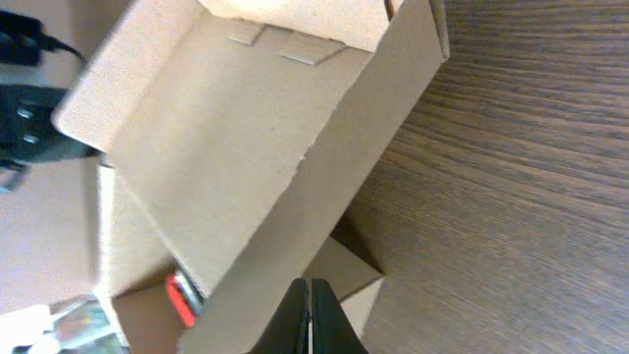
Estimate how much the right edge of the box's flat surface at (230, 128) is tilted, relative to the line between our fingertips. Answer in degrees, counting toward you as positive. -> 28
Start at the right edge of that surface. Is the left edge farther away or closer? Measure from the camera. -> farther away
